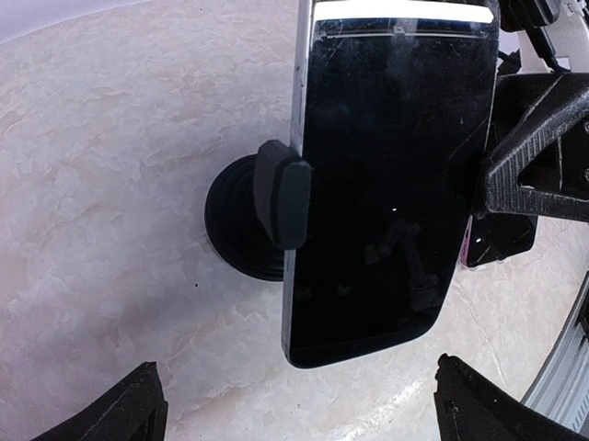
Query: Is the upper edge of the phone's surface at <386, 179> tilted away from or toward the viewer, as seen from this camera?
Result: Toward the viewer.
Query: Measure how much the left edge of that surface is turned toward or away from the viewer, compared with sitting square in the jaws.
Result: 14° toward the viewer.
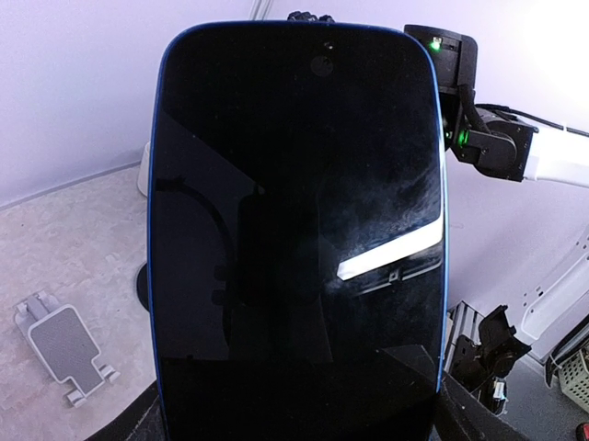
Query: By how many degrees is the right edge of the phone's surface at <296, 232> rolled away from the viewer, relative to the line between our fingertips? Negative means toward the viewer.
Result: 2
